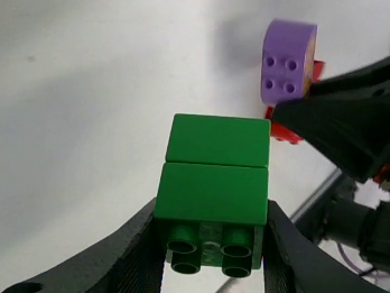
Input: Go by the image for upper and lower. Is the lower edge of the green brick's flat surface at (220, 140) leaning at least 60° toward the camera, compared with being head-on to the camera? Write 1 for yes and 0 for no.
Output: 0
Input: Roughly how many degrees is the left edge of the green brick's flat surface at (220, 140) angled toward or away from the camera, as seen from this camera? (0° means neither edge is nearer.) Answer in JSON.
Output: {"direction": "none", "degrees": 0}
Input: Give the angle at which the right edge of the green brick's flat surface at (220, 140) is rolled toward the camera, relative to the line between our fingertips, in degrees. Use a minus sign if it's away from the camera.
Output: -1
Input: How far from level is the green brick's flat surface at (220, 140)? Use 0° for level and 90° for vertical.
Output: 72°
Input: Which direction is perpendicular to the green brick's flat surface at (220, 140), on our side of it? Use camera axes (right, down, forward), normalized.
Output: (-0.04, -0.62, -0.79)
